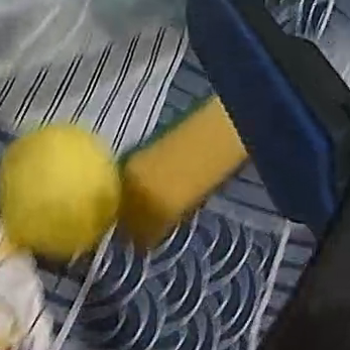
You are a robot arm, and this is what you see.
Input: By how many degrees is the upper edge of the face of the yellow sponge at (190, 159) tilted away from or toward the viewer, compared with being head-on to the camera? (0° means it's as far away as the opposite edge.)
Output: 23° away from the viewer.
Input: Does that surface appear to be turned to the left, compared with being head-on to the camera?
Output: No.
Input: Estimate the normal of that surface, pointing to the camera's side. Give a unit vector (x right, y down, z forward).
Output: x=0.33, y=-0.35, z=-0.88
